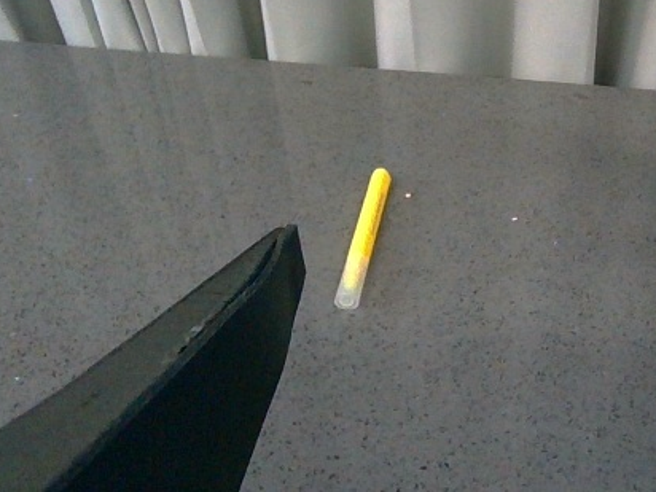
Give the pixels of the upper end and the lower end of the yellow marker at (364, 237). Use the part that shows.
(383, 169) and (344, 309)
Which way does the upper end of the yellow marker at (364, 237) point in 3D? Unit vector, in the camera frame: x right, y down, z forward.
x=0.22, y=-0.73, z=0.64
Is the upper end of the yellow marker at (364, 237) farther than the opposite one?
yes
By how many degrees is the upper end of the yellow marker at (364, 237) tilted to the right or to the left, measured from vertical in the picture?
right by 15 degrees
